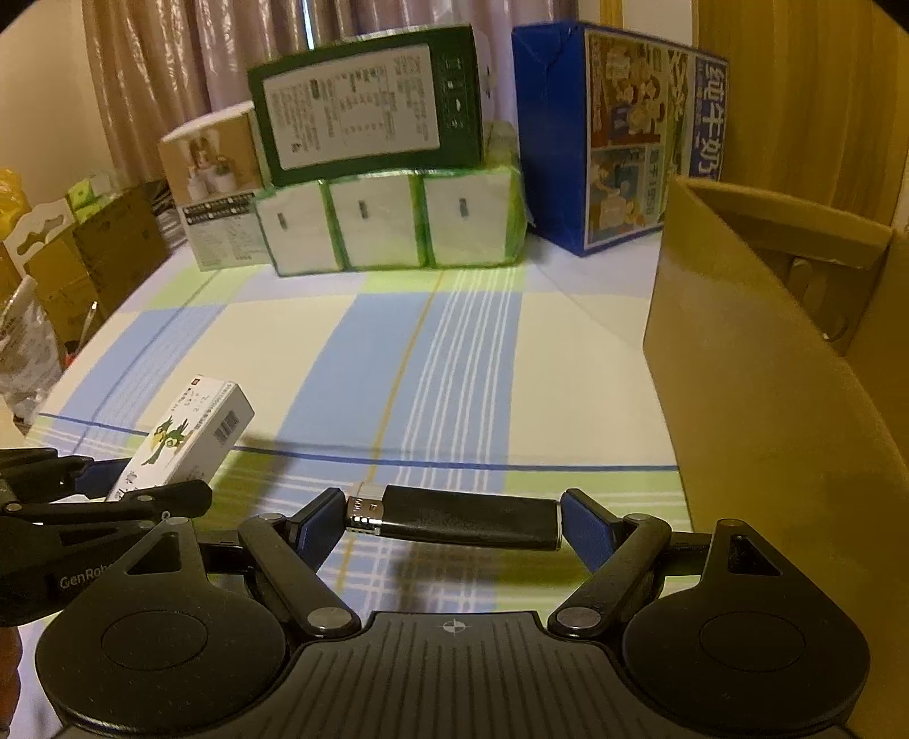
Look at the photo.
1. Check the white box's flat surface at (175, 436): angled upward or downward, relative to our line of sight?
up
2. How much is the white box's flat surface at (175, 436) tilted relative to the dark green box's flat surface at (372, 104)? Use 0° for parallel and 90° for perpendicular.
88°
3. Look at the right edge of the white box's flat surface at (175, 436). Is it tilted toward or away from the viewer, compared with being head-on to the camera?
toward
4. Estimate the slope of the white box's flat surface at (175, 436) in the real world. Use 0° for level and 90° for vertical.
1°
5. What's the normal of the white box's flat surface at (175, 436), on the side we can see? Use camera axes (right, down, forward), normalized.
(-0.08, -0.73, -0.68)
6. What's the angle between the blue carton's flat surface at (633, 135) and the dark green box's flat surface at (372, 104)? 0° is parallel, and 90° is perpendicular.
38°
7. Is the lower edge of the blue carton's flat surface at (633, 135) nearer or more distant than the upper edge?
more distant
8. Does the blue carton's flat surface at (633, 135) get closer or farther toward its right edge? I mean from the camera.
farther
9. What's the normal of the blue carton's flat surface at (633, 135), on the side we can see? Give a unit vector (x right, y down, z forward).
(0.50, 0.52, -0.69)
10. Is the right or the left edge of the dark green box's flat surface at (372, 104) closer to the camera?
right
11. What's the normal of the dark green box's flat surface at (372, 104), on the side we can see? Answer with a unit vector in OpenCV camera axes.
(-0.12, 0.66, -0.74)
